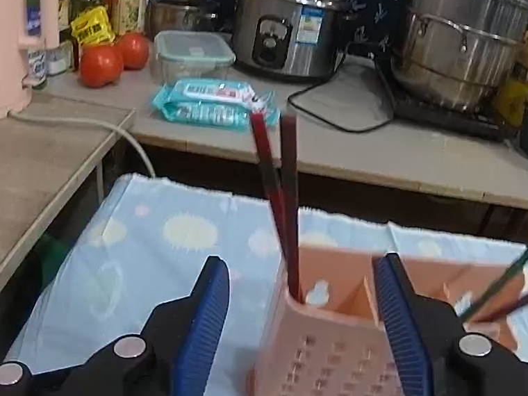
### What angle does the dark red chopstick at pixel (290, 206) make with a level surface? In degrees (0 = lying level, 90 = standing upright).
76°.

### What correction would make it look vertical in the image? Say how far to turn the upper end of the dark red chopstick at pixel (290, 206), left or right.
Turn it 2° right.

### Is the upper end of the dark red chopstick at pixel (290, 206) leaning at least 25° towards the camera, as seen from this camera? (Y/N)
Y

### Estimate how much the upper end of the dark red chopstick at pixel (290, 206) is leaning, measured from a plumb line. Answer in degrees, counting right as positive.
-13

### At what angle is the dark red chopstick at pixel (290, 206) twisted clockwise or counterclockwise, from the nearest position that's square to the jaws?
2° counterclockwise.

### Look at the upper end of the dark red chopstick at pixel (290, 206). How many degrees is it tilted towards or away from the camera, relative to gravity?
2° towards the camera.

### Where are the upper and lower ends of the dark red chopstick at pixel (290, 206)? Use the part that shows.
(287, 112) and (294, 300)

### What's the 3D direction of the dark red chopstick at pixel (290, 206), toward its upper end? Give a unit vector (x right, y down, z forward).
[-0.06, -0.81, -0.58]

